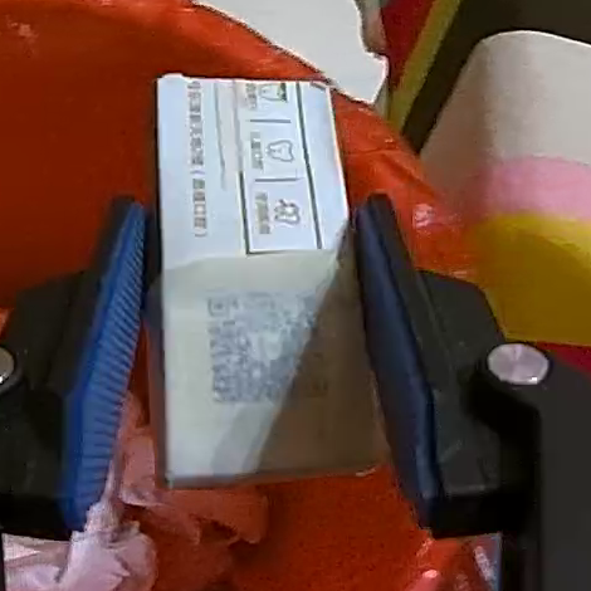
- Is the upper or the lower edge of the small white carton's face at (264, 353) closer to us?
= Lower
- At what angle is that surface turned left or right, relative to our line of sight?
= 6 degrees right
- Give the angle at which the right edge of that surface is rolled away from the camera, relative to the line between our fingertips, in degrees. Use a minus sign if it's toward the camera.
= 4
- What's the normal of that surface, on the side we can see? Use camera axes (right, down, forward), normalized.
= x=0.14, y=-0.27, z=-0.95
